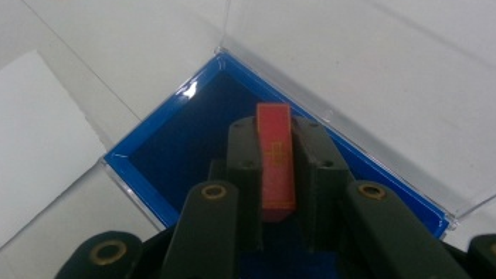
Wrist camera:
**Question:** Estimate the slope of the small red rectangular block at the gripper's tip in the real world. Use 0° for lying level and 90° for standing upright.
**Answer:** 1 degree

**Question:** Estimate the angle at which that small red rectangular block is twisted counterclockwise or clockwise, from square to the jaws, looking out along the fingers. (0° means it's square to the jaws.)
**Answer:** 2 degrees counterclockwise

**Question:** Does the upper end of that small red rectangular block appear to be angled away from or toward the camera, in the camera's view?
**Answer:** away

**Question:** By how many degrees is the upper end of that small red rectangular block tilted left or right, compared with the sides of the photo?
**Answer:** 4 degrees left

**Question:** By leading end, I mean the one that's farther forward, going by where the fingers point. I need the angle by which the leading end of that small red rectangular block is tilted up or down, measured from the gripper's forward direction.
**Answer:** 47 degrees up

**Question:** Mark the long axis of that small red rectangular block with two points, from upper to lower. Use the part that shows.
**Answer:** x=273, y=103 and x=281, y=221

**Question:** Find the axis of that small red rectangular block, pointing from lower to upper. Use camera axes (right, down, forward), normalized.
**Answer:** x=-0.02, y=-0.92, z=0.39

